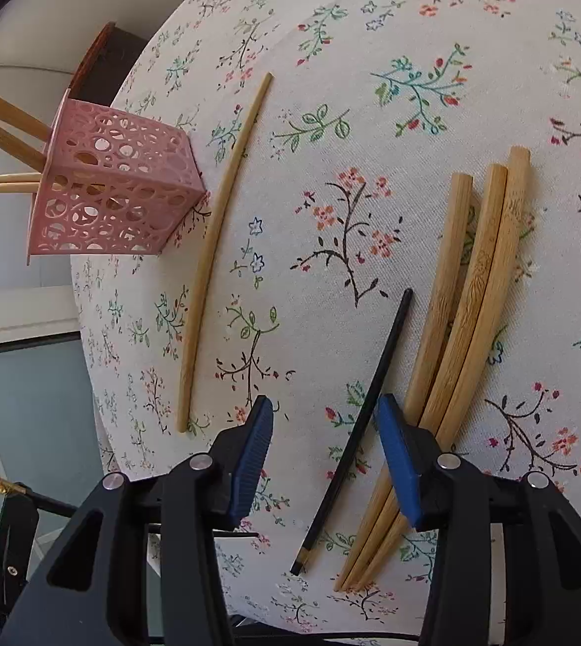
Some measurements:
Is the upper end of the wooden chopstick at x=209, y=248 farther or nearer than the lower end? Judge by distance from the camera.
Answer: Nearer
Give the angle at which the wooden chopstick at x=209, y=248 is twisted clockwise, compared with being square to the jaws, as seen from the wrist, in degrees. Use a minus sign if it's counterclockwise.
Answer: 18
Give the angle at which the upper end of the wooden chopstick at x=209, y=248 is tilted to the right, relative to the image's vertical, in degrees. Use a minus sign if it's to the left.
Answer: 14
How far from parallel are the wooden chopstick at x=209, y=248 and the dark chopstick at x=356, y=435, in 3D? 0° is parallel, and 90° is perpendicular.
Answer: 3°
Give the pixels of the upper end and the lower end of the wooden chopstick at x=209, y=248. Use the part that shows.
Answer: x=269, y=73 and x=181, y=432
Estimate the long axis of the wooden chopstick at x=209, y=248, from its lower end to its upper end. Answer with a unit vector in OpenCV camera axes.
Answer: [0.27, -0.91, -0.32]
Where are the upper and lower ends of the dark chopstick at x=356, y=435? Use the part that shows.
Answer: x=409, y=288 and x=293, y=574
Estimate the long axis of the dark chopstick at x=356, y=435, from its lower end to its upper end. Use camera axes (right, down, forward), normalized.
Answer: [0.23, -0.93, -0.29]
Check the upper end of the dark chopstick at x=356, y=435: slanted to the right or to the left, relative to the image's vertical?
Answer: To the right
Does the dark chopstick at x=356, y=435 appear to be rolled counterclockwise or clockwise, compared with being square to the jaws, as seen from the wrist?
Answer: Clockwise
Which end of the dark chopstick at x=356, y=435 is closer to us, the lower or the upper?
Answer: The upper end
